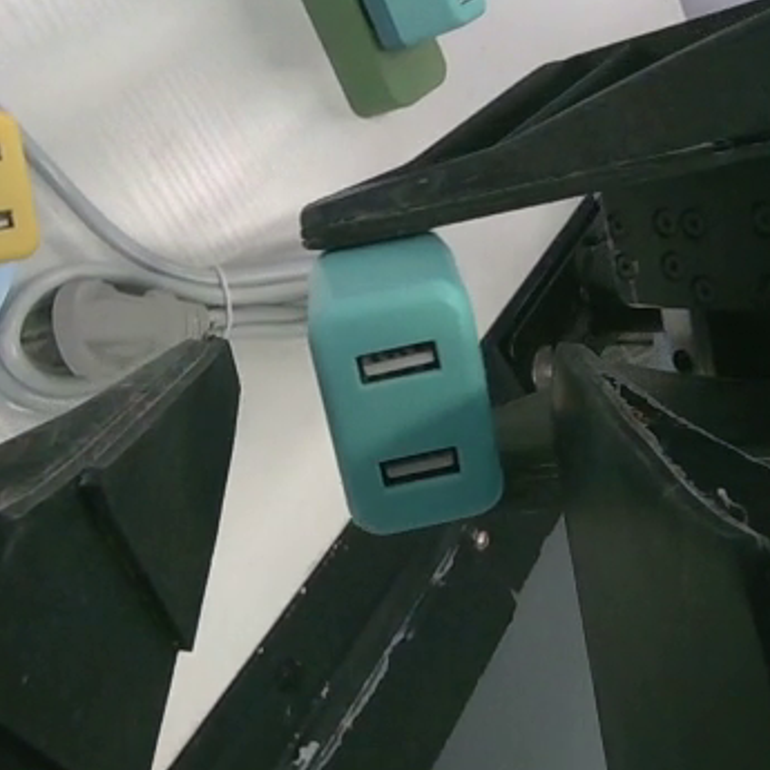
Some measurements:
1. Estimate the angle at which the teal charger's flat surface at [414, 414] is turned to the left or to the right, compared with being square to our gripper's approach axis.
7° to the right.
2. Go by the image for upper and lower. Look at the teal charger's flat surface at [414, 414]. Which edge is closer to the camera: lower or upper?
The upper edge.
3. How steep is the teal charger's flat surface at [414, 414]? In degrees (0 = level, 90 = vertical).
45°.
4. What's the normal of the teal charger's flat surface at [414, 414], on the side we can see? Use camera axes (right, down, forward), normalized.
x=0.05, y=0.37, z=-0.93
